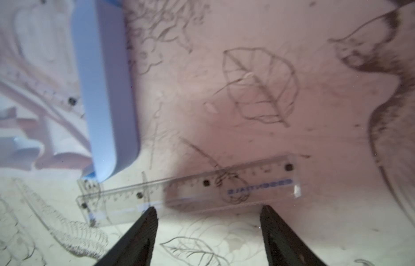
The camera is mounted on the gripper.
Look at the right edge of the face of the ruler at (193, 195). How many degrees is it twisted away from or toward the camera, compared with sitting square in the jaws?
toward by 7°

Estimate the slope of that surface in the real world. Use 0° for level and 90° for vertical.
0°

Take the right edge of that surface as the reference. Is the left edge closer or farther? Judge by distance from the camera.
farther

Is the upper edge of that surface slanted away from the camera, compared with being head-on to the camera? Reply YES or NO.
NO

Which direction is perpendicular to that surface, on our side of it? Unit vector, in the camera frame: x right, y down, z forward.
x=-0.15, y=0.26, z=-0.96

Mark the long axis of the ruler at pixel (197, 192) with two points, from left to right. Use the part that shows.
(74, 212) and (301, 175)

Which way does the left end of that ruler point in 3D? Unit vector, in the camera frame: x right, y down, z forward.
x=-0.96, y=0.21, z=0.20

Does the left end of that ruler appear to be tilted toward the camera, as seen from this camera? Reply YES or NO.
NO

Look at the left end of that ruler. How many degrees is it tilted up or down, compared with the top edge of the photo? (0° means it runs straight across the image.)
down by 9°

